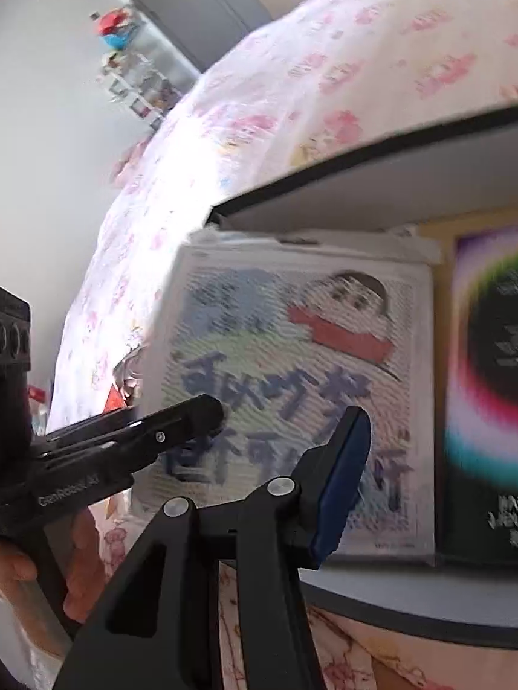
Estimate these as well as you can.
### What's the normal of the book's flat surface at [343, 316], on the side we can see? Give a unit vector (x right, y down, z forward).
[-0.25, -0.33, -0.91]

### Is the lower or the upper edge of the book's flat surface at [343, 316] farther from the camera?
The upper edge

